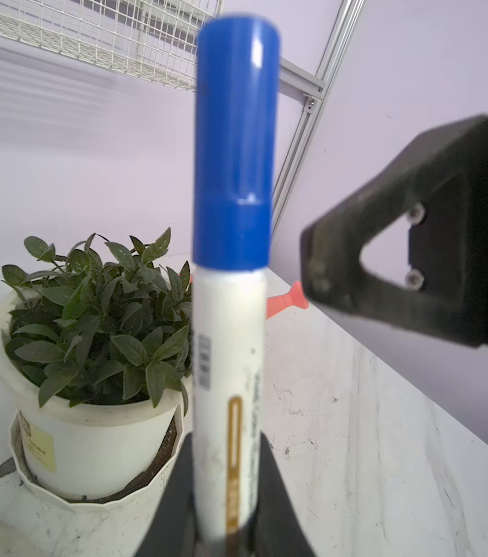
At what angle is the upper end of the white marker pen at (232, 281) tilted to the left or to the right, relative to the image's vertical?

2° right

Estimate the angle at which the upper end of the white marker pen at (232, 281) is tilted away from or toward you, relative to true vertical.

14° away

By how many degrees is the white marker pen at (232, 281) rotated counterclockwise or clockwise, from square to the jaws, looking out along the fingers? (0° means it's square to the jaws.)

2° CW

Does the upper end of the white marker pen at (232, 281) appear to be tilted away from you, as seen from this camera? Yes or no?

no

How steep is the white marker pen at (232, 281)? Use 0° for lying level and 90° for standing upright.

66°

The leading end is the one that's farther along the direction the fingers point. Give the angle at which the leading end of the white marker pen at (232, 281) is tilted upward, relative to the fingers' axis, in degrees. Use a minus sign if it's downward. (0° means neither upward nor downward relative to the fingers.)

75

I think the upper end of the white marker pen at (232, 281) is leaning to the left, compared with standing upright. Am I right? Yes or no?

yes

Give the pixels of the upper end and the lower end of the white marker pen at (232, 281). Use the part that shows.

(241, 16) and (221, 556)

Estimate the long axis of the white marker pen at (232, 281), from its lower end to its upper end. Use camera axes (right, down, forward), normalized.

(0.05, -0.98, -0.22)

